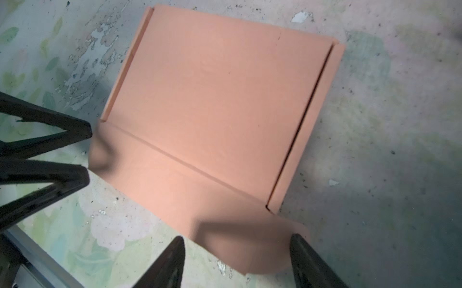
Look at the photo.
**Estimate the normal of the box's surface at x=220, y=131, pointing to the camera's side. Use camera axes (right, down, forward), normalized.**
x=-0.26, y=-0.17, z=-0.95

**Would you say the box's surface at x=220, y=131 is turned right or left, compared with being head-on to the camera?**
Left.

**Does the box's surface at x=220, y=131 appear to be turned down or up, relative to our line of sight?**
Up.

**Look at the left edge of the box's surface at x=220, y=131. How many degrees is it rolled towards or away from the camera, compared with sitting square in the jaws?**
14 deg away.

